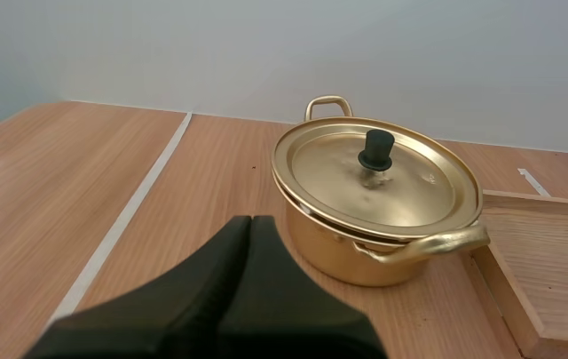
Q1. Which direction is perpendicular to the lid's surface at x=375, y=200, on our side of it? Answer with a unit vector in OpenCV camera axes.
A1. x=0.10, y=-0.81, z=-0.57

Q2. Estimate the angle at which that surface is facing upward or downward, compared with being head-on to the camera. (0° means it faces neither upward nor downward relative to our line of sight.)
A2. 54° up.

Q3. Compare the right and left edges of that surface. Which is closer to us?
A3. Left.

